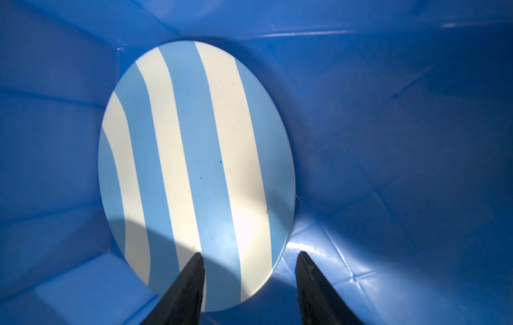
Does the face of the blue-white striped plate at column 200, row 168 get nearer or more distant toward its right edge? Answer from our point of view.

Nearer.

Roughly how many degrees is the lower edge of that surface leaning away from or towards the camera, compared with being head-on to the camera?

Away by 7 degrees.

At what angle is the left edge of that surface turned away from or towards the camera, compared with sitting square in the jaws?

Away by 23 degrees.

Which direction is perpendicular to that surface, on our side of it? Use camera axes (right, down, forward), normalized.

x=-0.35, y=0.08, z=-0.93

